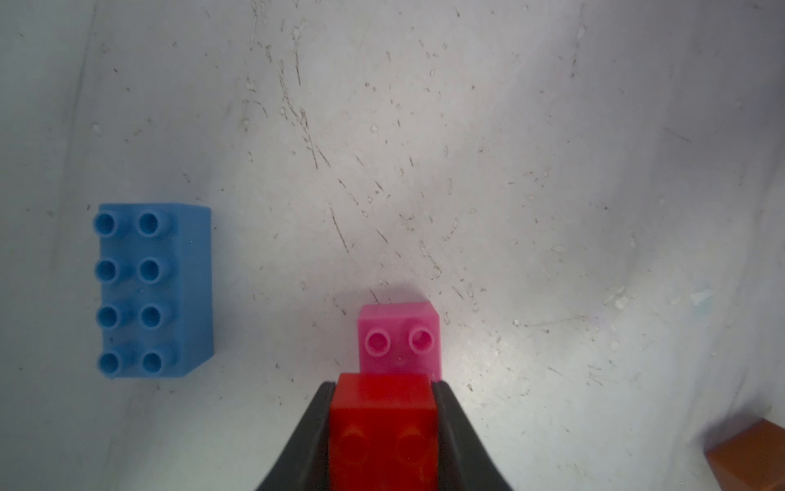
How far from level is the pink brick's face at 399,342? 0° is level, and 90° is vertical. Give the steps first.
Normal (right, down, forward): [0.05, -0.01, -1.00]
Up: [0.01, 0.04, -1.00]
Result: 4 degrees
